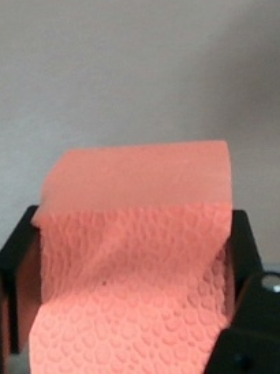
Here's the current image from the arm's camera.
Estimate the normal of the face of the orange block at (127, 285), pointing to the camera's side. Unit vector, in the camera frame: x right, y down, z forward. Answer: [-0.12, 0.28, -0.95]
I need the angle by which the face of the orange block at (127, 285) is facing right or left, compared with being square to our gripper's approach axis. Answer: left by 4 degrees
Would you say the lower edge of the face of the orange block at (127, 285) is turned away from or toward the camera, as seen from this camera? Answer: away
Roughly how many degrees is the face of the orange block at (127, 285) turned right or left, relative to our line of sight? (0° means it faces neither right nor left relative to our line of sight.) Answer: left by 9 degrees
